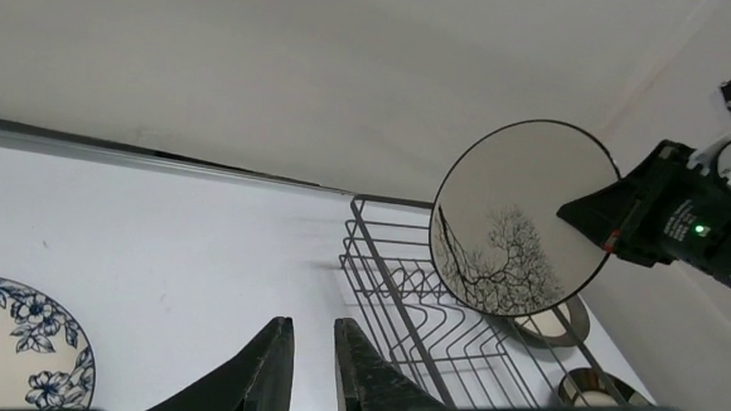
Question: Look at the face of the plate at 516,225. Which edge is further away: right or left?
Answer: left

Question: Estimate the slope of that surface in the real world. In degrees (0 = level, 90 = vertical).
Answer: 73°

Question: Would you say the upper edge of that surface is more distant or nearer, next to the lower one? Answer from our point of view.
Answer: more distant

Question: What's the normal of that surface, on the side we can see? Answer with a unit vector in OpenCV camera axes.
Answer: (-0.63, -0.26, -0.73)

